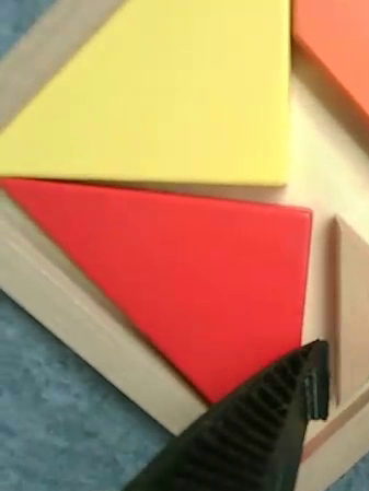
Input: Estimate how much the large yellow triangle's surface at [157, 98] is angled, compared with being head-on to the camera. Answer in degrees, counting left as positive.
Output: 17
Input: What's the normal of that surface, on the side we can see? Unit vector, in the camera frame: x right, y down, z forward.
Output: x=-0.25, y=0.17, z=-0.95
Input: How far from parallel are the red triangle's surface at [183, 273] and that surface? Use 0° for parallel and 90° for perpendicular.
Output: 2 degrees.
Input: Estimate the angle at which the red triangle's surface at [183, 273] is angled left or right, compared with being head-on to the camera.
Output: Left by 13 degrees.
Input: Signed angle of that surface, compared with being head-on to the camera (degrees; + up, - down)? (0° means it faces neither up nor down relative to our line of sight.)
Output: -14
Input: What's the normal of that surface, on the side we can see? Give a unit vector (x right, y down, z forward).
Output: x=-0.22, y=0.19, z=-0.96
